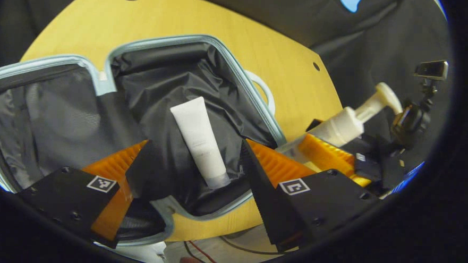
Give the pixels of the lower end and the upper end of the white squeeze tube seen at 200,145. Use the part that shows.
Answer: 223,186 and 179,104
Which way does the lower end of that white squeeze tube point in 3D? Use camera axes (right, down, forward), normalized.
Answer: (0.43, 0.90, 0.12)
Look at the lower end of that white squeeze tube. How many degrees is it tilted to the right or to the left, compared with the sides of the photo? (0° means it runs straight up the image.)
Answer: to the right by 28°
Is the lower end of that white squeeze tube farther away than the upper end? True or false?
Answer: true
